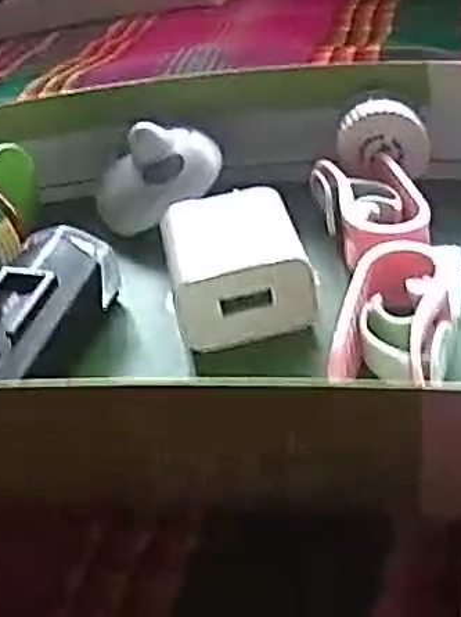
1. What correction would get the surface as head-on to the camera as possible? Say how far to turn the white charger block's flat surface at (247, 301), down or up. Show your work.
Normal (right, down, forward): x=0.14, y=0.49, z=-0.86
Result: Turn it 29 degrees up.
